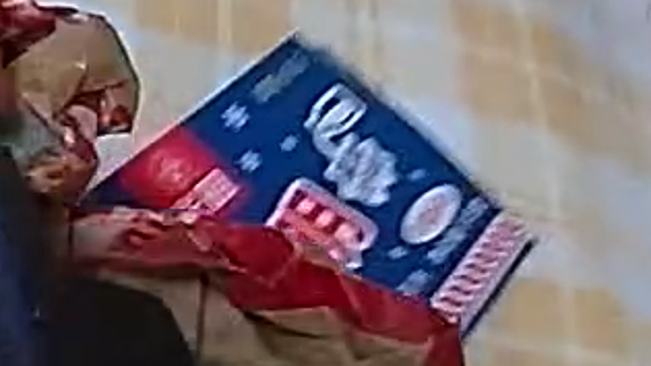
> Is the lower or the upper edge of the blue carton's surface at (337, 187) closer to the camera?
The lower edge.
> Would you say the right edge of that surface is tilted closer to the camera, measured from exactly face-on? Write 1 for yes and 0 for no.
0
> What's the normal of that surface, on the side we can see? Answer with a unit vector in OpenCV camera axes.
(0.45, -0.59, -0.67)
